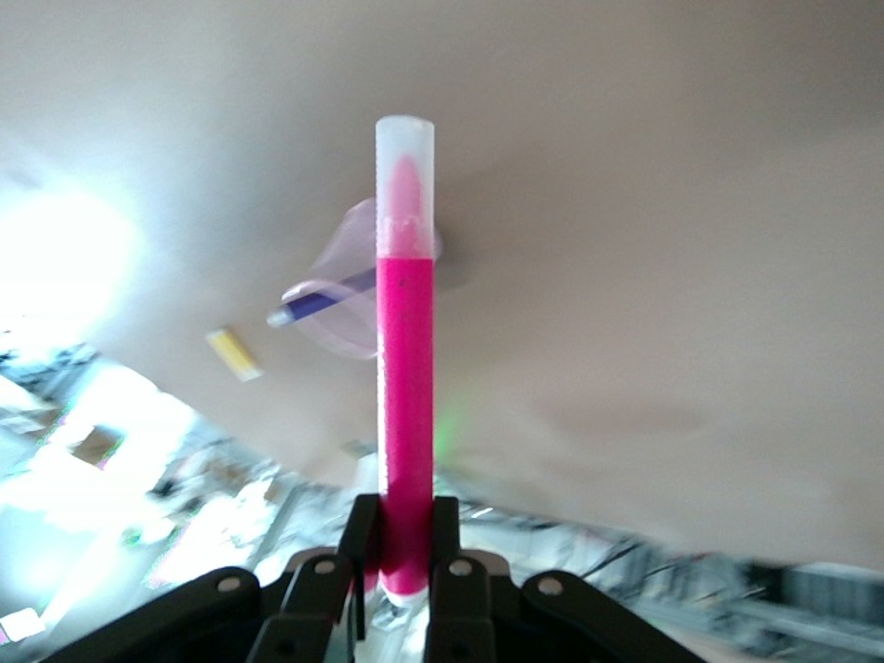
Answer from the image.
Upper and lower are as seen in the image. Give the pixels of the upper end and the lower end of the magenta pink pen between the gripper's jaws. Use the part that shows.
(404,117) and (407,603)
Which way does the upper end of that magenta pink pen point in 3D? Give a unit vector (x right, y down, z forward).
x=0.00, y=-1.00, z=-0.08
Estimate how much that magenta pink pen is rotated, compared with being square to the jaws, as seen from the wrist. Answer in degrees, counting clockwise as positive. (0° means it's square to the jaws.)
1
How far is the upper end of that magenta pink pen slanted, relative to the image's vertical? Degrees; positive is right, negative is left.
0
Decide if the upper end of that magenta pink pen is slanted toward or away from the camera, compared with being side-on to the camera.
toward the camera
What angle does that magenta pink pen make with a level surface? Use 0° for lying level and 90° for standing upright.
48 degrees
